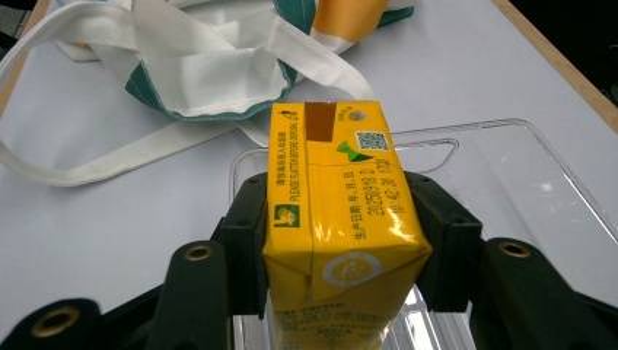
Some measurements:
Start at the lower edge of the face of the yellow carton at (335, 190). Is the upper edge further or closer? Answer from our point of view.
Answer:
Further
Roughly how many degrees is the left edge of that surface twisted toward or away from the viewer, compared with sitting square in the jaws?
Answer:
0 degrees
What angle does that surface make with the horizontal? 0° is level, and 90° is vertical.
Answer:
6 degrees
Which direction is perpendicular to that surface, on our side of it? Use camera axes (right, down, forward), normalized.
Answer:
[0.01, -0.61, -0.79]
